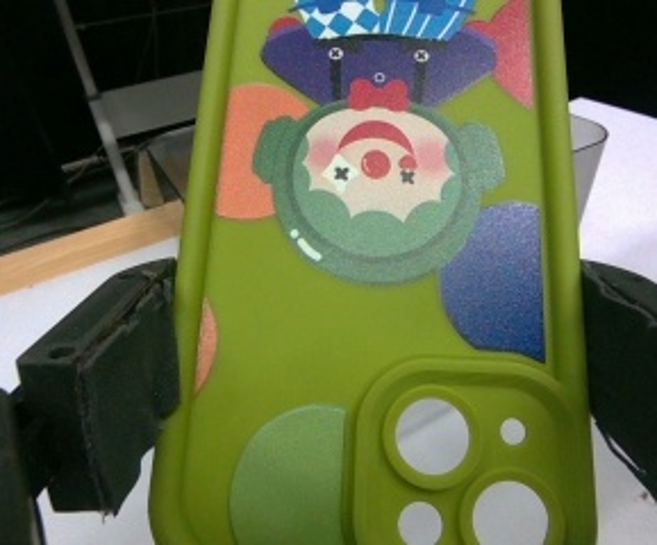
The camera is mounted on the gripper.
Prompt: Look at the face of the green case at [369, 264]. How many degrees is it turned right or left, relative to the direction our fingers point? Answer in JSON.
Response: {"direction": "left", "degrees": 2}

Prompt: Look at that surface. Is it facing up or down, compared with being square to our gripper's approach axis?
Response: Up

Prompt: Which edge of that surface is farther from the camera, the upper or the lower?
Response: Upper

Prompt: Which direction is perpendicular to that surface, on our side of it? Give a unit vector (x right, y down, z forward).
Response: (-0.03, -0.21, -0.98)

